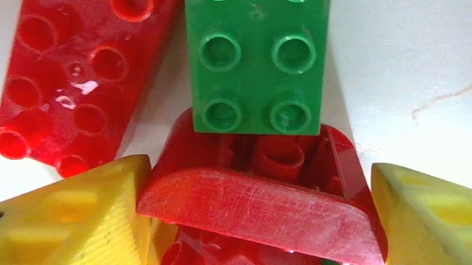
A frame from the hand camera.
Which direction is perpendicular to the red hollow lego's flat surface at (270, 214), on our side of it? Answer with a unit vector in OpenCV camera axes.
[-0.10, 0.52, -0.85]
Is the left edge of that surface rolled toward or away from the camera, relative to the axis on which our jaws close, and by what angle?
2° away.
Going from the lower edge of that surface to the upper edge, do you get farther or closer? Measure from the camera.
Closer.
